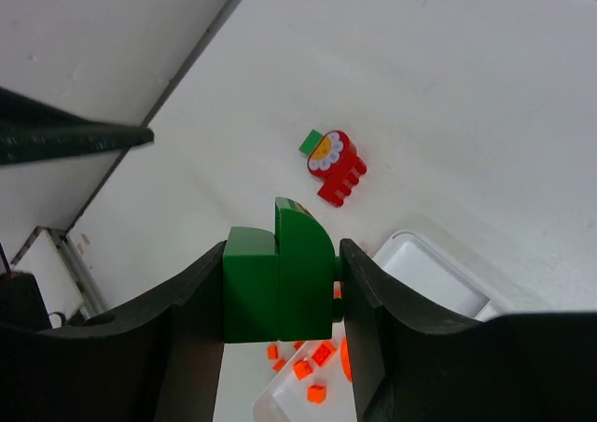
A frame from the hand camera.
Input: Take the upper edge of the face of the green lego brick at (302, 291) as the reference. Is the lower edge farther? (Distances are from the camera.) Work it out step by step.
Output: Normal (right, down, forward): (0.15, 0.14, -0.98)
Result: Yes
